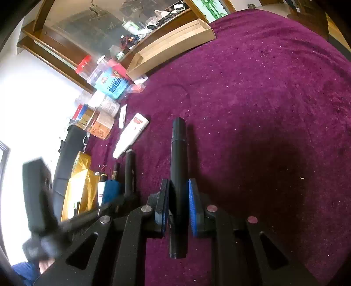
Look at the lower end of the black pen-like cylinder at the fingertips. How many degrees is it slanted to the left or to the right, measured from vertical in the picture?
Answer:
0°
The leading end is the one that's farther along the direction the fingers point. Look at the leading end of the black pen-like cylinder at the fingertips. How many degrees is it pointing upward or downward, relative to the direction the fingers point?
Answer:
Up by 42°
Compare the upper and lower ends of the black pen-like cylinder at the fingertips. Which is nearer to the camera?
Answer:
Lower
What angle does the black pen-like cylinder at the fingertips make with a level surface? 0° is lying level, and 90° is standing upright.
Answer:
3°
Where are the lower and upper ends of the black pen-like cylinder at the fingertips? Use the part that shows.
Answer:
(178, 258) and (178, 117)
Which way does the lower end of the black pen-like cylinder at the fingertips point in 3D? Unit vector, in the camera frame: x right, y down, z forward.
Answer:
[-0.01, 0.81, -0.58]
